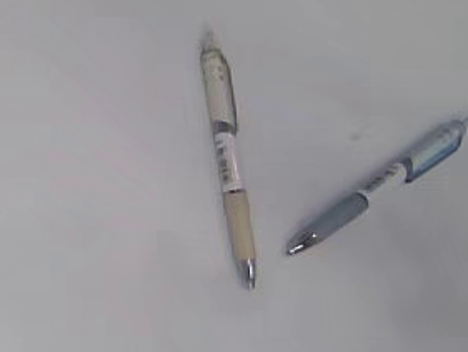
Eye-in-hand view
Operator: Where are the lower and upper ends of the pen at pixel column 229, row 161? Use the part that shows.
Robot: column 248, row 288 and column 210, row 30
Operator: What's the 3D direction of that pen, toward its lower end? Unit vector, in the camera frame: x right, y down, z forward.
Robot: x=0.16, y=0.95, z=-0.28
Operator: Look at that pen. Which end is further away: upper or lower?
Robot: Upper
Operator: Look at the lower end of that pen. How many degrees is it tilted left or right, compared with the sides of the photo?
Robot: Right by 8°
